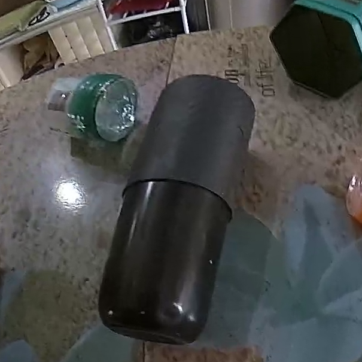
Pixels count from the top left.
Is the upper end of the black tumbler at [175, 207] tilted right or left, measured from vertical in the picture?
Right
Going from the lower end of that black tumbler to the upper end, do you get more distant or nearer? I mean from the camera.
More distant
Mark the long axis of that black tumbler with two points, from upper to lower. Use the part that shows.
[214, 76] and [148, 341]
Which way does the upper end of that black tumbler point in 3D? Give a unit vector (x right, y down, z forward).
(0.21, -0.87, 0.44)
